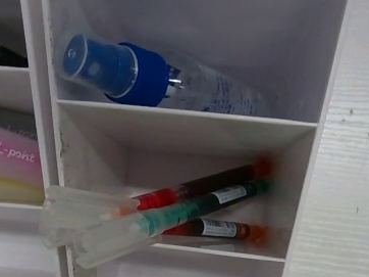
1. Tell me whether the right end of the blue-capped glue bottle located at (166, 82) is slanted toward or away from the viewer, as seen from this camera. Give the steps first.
Ends: right (273, 106); left (54, 57)
Axis, left to right (right, down, forward): (0.65, 0.05, 0.76)
Result: away
